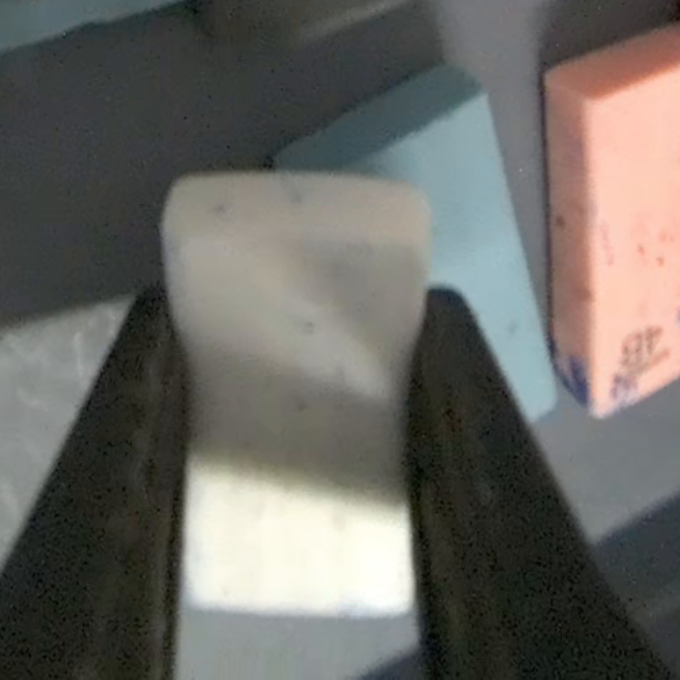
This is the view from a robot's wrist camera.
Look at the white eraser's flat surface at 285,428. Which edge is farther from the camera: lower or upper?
lower
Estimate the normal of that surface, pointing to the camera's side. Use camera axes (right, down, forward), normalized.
x=0.01, y=0.60, z=-0.80
